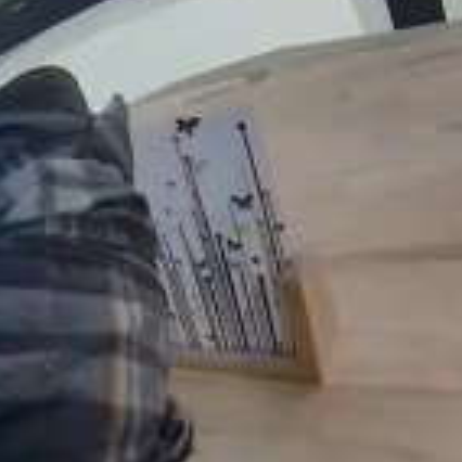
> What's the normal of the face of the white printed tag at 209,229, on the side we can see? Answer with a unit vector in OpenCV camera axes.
(-0.33, 0.45, -0.83)
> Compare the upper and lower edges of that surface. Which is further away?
Lower.
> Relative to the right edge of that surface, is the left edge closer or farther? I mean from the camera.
Farther.
